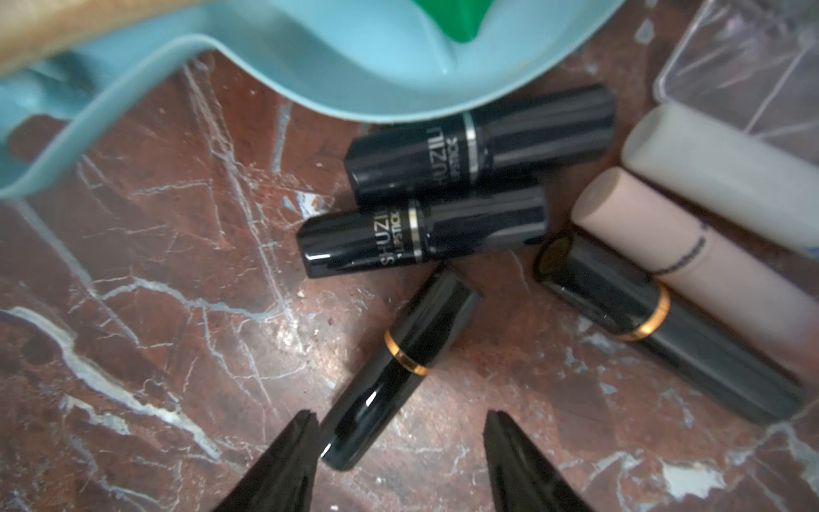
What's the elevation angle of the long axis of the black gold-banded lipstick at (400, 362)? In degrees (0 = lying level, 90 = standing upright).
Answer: 3°.
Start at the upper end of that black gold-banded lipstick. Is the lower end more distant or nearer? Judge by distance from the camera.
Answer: More distant.
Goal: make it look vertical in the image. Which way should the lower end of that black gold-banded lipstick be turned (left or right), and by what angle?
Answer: Turn it 35° right.
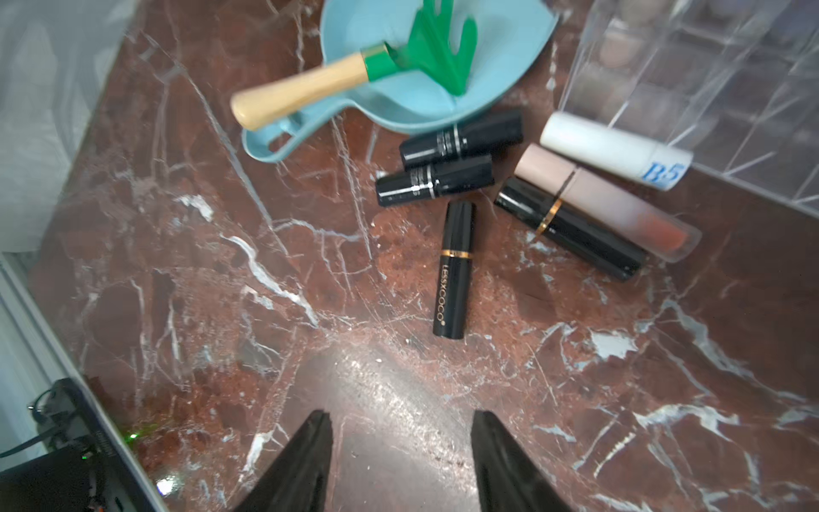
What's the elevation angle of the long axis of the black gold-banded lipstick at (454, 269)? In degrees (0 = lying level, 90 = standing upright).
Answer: 1°.
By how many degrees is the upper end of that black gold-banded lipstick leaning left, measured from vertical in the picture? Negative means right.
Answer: -6
